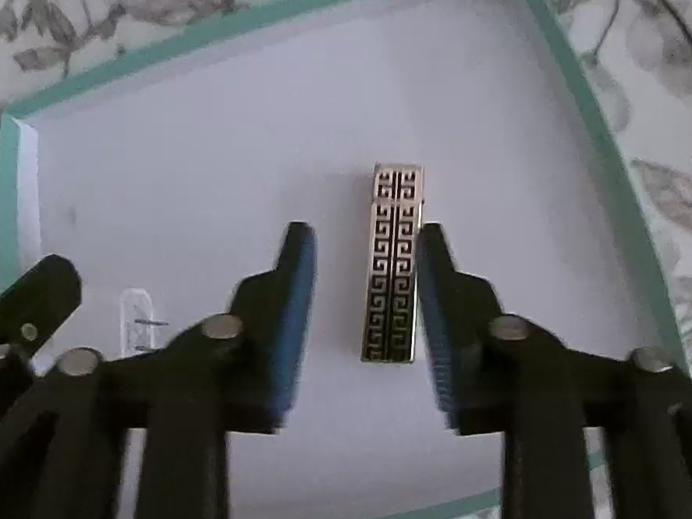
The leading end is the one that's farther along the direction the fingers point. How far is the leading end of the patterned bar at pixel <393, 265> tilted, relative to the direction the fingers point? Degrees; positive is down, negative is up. -53
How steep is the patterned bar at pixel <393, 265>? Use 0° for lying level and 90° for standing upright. 0 degrees
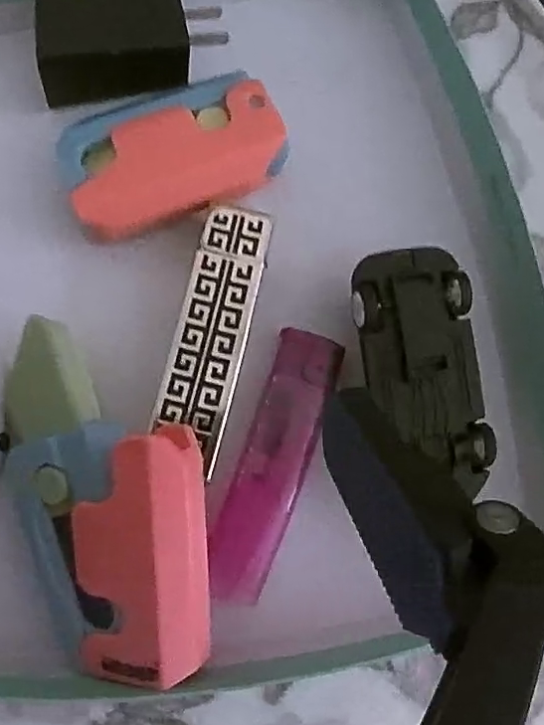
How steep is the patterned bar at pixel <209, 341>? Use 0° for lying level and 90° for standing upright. 0 degrees
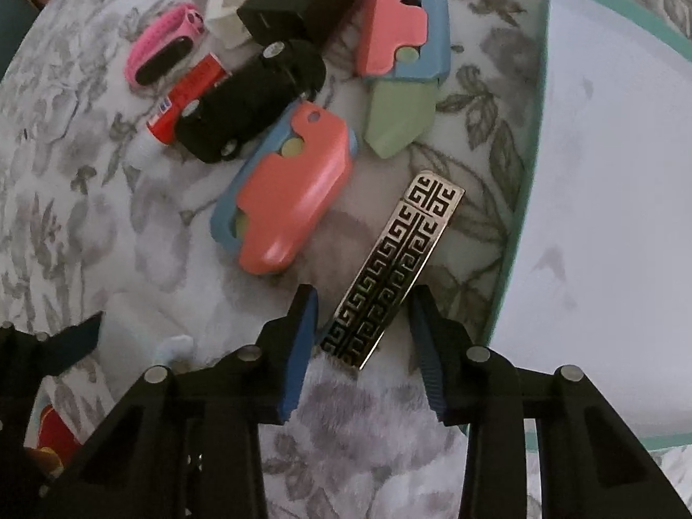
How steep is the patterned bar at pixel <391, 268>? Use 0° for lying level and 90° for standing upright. 0 degrees
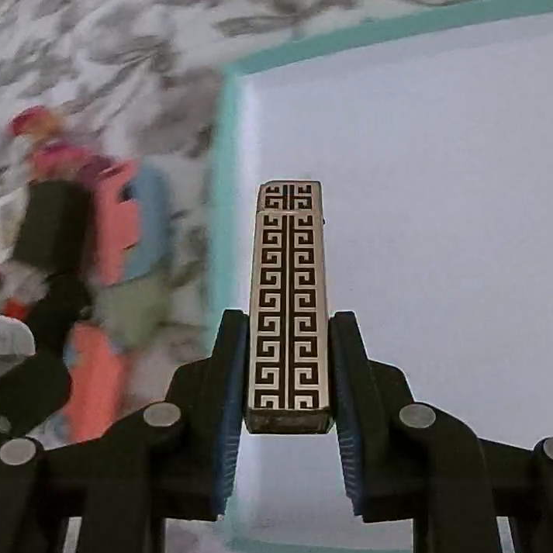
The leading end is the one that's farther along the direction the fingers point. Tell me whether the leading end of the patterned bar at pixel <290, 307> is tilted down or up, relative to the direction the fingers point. Up
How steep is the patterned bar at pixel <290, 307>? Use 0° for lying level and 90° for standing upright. 23 degrees
